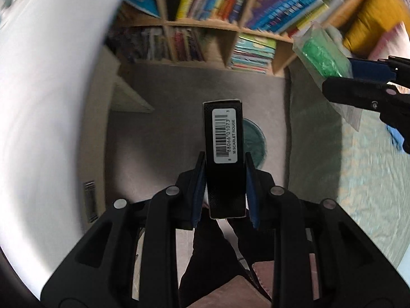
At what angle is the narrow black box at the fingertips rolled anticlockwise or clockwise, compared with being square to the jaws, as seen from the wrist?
Anticlockwise by 3°
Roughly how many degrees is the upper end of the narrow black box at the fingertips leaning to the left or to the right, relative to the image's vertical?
To the left by 3°
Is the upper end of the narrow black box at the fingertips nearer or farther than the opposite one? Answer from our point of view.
Nearer
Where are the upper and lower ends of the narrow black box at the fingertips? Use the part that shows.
<222, 100> and <228, 218>
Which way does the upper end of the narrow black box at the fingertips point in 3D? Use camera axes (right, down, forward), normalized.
x=-0.07, y=-0.96, z=-0.26
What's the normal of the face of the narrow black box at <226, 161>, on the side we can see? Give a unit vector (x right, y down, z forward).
x=-0.08, y=0.27, z=-0.96
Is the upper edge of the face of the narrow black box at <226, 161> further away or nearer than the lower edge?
Nearer
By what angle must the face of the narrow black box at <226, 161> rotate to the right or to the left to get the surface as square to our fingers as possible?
Turn it to the left by 1°
